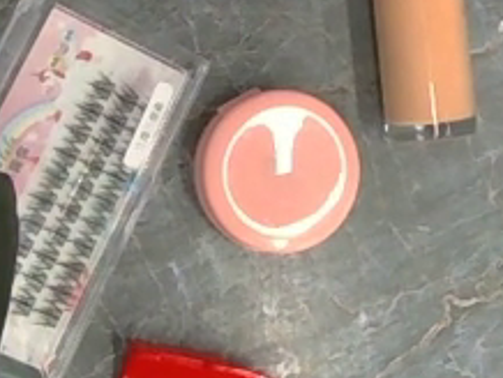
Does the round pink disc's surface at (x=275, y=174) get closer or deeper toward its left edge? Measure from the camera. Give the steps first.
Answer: Normal (right, down, forward): [0.26, 0.06, -0.96]
Result: closer
